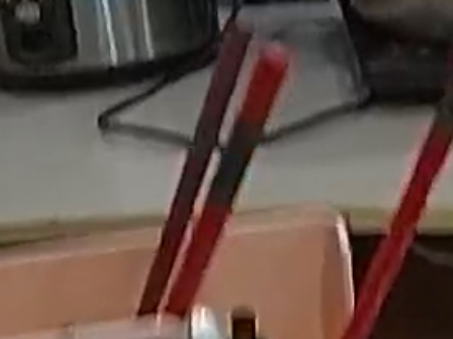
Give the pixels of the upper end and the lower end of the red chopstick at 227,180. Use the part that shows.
279,45 and 173,316

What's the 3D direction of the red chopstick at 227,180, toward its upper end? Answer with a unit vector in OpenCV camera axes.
(0.34, -0.87, -0.34)

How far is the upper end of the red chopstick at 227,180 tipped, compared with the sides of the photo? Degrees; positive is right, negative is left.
21

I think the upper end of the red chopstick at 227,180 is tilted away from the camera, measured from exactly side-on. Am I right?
no

